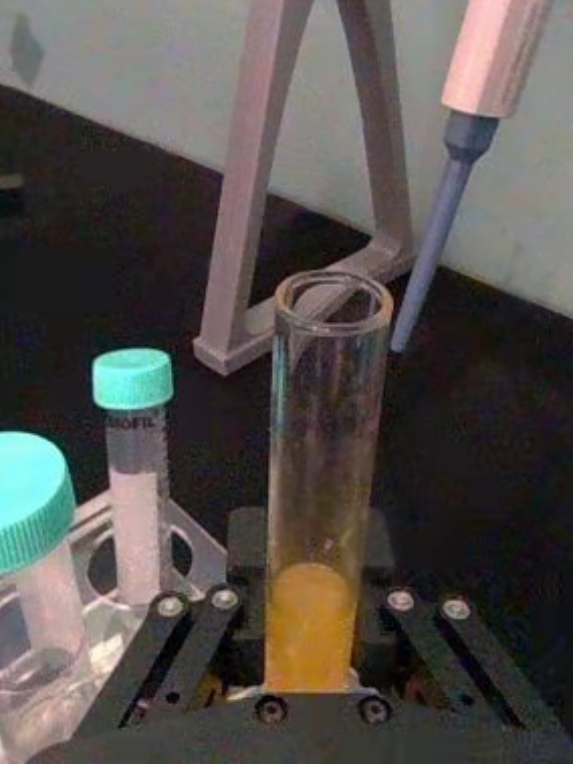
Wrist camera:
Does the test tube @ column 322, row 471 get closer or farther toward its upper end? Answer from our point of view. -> closer
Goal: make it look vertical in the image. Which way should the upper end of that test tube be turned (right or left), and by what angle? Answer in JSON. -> {"turn": "left", "degrees": 4}
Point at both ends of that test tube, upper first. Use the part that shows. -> column 335, row 270 and column 308, row 694
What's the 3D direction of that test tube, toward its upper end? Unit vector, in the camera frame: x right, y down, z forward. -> [0.03, -0.85, -0.53]
